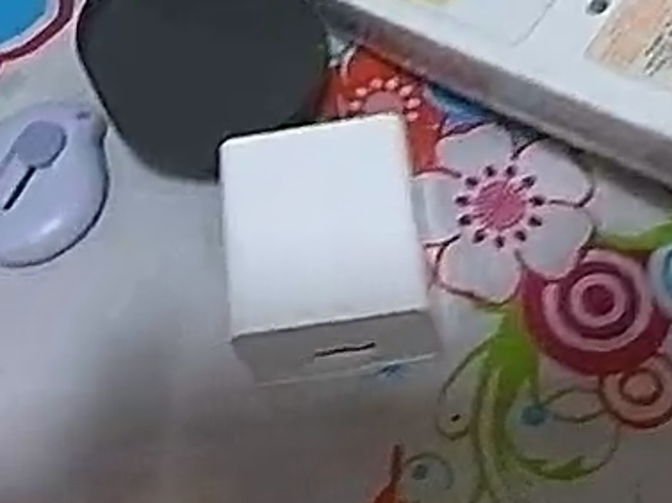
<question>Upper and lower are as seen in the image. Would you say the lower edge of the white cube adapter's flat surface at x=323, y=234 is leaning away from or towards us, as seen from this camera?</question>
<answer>Towards us.</answer>
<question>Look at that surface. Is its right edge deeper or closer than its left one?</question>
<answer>Closer.</answer>
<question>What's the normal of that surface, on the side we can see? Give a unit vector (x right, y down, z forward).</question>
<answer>(-0.20, -0.45, -0.87)</answer>
